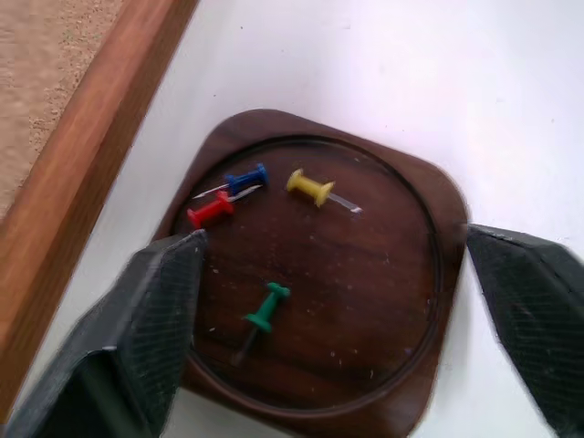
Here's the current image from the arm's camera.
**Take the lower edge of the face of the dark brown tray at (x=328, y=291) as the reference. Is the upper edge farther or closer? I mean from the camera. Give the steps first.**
Normal (right, down, forward): x=0.06, y=-0.34, z=-0.94
Result: Farther

